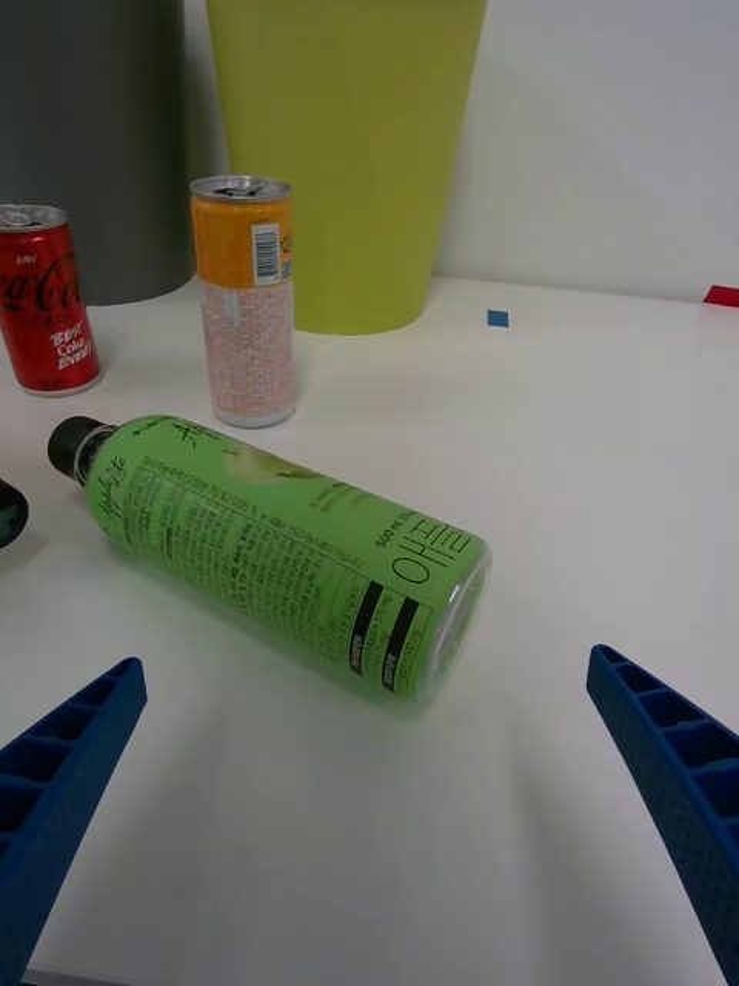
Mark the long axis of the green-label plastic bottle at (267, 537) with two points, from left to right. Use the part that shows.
(54, 433) and (464, 633)
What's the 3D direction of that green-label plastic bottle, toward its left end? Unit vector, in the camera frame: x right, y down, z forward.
(-0.86, -0.36, 0.36)
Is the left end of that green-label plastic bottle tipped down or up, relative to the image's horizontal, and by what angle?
26° up
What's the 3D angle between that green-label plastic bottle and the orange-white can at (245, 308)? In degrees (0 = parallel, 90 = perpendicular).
90°
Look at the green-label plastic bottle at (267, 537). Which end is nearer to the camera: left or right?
right
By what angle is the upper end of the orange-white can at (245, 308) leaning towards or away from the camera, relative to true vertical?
1° towards
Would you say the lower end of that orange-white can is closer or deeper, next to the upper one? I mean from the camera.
deeper
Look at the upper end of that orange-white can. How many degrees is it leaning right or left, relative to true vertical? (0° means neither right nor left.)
0°
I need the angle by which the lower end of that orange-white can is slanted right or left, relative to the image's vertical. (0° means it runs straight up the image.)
3° right
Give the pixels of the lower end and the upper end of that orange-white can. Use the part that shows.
(252, 427) and (238, 176)
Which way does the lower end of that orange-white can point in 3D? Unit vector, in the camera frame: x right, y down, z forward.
(-0.07, 0.78, 0.63)
